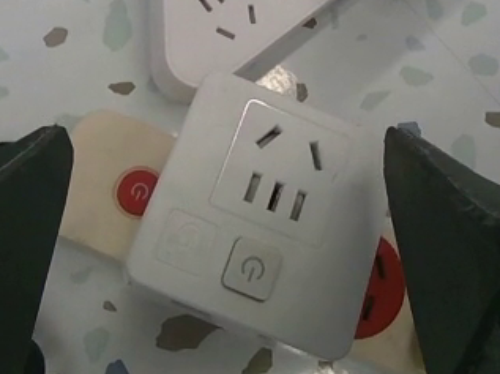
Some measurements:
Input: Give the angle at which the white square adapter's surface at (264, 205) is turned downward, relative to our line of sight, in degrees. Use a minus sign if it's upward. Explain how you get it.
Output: Normal (right, down, forward): (0.18, -0.18, -0.97)
Result: -9
